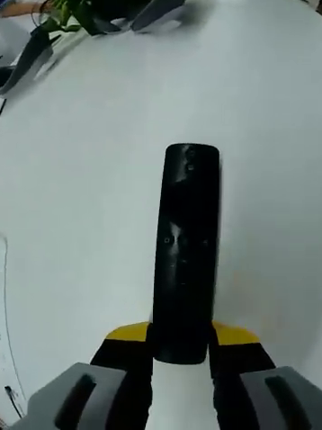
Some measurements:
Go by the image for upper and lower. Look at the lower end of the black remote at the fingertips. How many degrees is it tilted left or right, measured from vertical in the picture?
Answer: left by 4°
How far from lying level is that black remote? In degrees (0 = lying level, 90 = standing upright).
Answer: 1°
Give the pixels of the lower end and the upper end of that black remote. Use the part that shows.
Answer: x=177, y=364 and x=193, y=143
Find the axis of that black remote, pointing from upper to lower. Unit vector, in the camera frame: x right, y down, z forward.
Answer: (-0.09, 0.98, -0.15)
